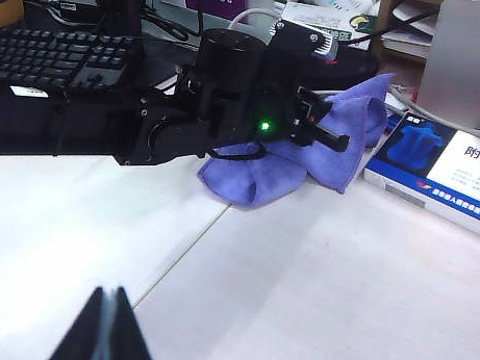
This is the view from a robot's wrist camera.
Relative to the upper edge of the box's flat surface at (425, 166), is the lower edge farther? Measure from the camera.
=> no
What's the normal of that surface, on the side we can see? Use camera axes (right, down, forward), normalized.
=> x=-0.13, y=-0.57, z=-0.81
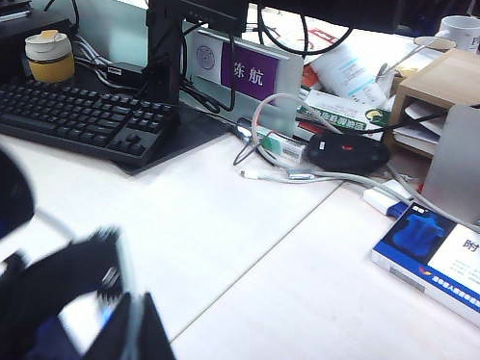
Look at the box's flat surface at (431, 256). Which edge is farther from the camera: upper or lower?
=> the upper edge
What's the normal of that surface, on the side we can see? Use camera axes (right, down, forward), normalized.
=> x=-0.09, y=-0.68, z=-0.73
